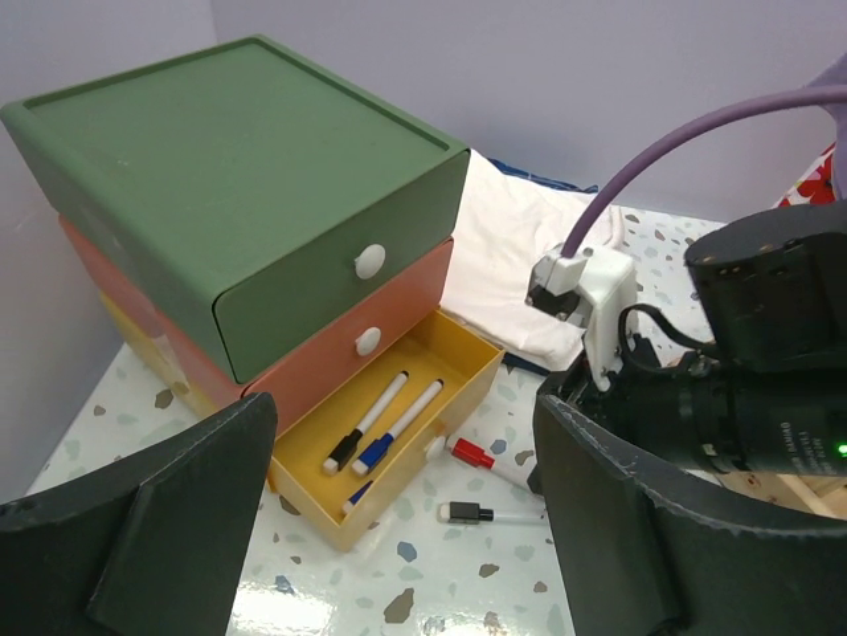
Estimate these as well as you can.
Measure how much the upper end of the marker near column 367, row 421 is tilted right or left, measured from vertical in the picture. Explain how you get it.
Ends: upper column 406, row 372; lower column 325, row 473
Result: 39 degrees right
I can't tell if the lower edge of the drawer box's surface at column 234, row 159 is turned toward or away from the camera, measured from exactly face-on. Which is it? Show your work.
Normal (right, down, forward): (0.11, -0.65, -0.76)
Result: toward
